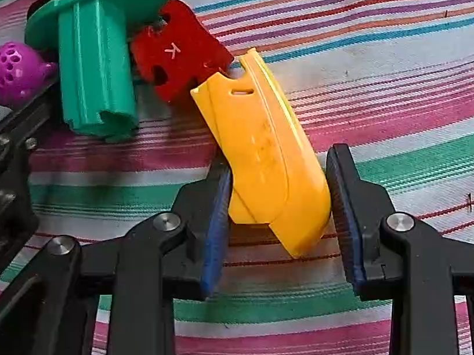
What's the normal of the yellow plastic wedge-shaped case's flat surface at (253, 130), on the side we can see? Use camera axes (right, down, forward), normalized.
x=-0.24, y=-0.23, z=-0.94
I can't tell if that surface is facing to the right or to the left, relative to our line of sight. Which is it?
Left.
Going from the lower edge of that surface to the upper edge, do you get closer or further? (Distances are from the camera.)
Further.
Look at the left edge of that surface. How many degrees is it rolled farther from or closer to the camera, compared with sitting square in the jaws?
Farther by 7°.
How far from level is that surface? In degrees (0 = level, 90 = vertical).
12°.
